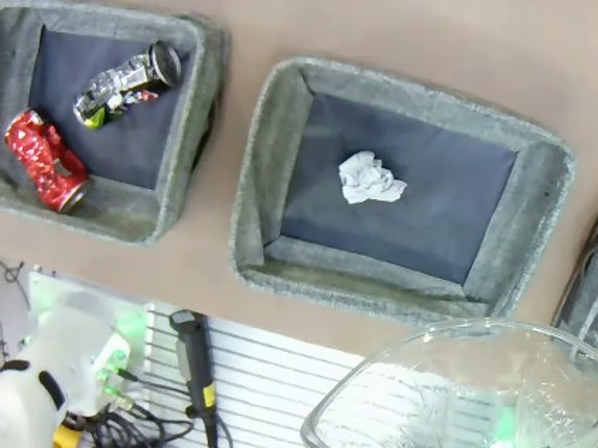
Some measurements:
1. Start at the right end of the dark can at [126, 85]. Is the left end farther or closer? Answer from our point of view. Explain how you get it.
Ends: left [75, 115]; right [179, 59]
Axis, right to left (right, down, forward): (-0.92, 0.26, 0.30)
Result: farther
